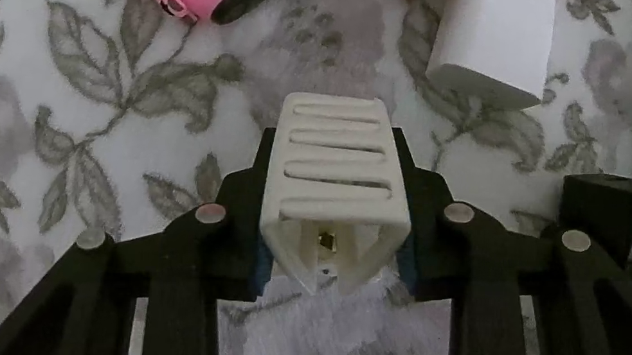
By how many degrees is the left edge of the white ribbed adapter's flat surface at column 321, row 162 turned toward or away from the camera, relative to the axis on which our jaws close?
1 deg away

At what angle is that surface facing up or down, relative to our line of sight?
49 deg up

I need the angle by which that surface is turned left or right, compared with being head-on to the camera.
2 deg left

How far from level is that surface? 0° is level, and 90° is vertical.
50 deg

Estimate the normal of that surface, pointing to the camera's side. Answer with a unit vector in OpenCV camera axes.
x=-0.03, y=-0.73, z=-0.68

